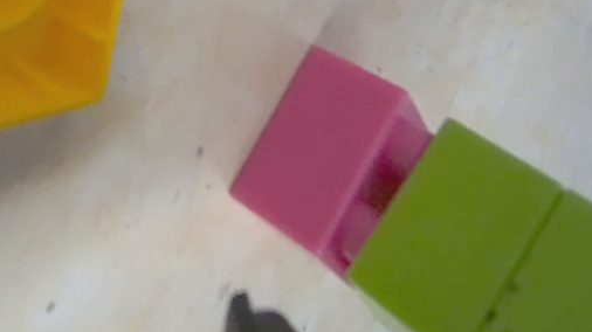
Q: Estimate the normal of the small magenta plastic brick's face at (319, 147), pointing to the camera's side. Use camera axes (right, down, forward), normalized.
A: x=-0.27, y=-0.23, z=-0.94
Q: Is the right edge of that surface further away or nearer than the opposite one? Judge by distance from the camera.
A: Nearer
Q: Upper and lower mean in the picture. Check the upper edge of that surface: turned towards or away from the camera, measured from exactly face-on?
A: Away
